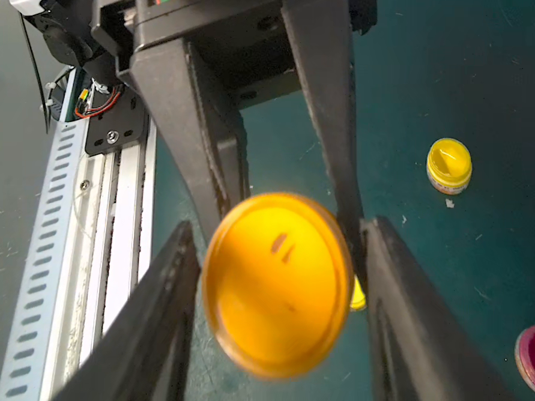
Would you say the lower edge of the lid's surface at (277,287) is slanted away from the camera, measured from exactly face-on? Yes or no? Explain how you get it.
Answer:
Normal (right, down, forward): [-0.14, 0.11, -0.98]
Result: yes
